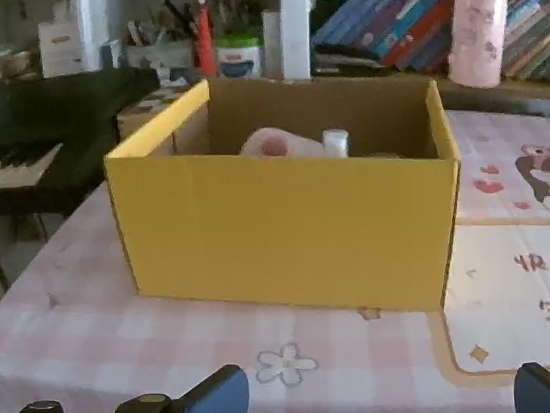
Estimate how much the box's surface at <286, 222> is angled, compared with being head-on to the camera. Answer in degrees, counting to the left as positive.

12

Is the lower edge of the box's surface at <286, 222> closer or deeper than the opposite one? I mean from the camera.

Deeper

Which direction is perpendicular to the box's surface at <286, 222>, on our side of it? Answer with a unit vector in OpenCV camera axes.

(-0.20, 0.48, -0.86)

